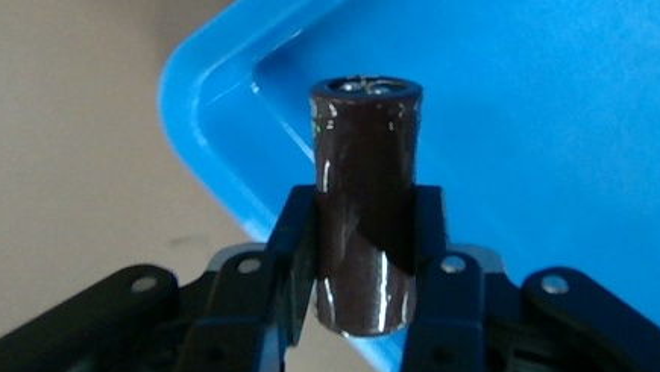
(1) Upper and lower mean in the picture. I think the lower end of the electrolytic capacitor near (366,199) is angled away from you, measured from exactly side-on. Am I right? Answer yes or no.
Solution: yes
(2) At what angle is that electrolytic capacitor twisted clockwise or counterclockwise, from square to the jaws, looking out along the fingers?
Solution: CCW by 1 degree
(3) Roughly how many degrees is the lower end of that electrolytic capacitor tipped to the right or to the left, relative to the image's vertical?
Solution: right by 3 degrees
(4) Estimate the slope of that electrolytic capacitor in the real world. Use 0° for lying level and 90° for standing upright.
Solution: 15 degrees
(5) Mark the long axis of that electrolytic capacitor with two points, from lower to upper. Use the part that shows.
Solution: (372,337) and (360,76)
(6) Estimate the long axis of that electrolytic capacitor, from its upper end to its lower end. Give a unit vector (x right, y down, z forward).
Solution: x=0.07, y=0.93, z=0.35
